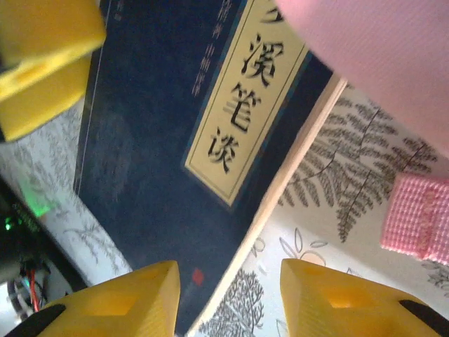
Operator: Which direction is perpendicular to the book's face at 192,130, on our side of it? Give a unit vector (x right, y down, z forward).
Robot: (-0.59, 0.18, -0.79)
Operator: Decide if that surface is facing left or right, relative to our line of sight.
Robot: left
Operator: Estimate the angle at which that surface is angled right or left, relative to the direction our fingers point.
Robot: 36° left
